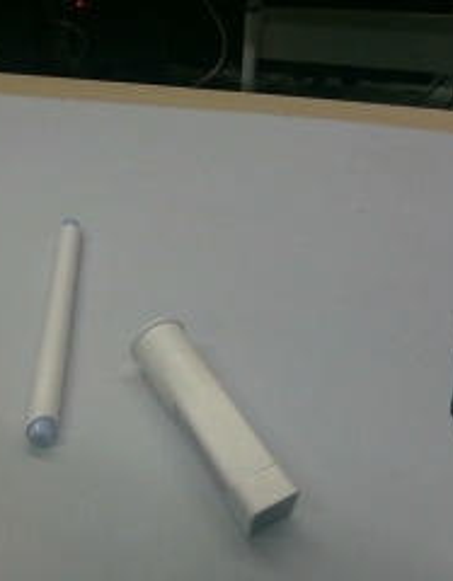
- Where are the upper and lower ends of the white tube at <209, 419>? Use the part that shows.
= <147, 326> and <277, 522>
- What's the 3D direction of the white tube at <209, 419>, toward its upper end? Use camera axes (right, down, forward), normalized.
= (-0.53, -0.60, 0.61)
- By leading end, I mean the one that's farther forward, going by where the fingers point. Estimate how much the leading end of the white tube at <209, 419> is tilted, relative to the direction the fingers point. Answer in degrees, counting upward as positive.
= 24
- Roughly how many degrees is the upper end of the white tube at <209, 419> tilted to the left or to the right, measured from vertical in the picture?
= to the left by 34°
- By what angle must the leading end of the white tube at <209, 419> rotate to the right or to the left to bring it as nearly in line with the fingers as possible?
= turn it to the right by 27°
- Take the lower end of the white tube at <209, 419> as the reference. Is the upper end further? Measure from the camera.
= yep
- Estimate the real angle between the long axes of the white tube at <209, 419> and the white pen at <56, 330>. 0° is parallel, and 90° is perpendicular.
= 25°
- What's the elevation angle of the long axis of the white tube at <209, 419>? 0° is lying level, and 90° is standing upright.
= 0°
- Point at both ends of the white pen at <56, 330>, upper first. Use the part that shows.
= <74, 219> and <38, 446>
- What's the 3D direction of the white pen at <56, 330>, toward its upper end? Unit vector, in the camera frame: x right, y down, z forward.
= (-0.12, -0.67, 0.73)
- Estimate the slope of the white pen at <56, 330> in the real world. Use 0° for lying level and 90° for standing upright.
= 1°
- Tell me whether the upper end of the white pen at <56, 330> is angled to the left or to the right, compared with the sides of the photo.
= to the right
